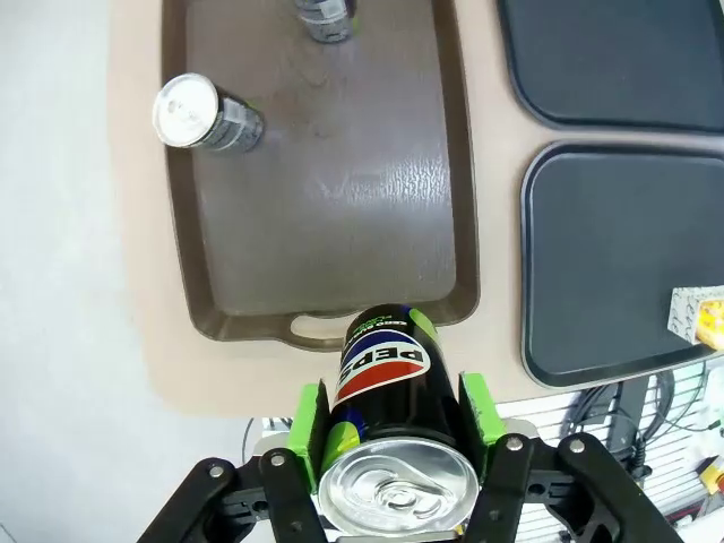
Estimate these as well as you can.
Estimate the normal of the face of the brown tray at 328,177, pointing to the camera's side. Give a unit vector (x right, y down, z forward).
[-0.04, 0.23, -0.97]

